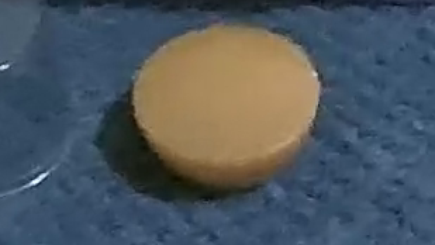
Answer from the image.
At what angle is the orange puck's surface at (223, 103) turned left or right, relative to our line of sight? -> left by 4 deg
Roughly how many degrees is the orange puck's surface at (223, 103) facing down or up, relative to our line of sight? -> up by 40 deg
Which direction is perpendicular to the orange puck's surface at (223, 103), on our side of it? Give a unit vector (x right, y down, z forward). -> x=-0.06, y=-0.62, z=-0.78
